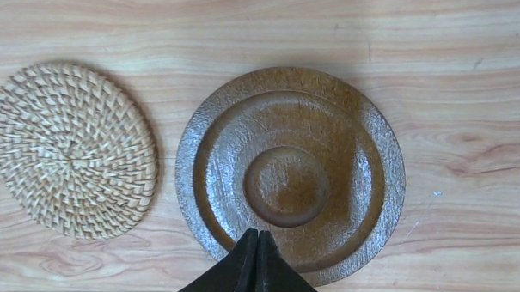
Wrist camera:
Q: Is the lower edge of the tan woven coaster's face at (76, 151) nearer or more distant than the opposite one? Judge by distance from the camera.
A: more distant
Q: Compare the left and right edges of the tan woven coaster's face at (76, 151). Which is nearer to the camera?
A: the right edge
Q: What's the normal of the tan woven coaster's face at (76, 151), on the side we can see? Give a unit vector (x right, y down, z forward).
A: (-0.22, 0.16, -0.96)
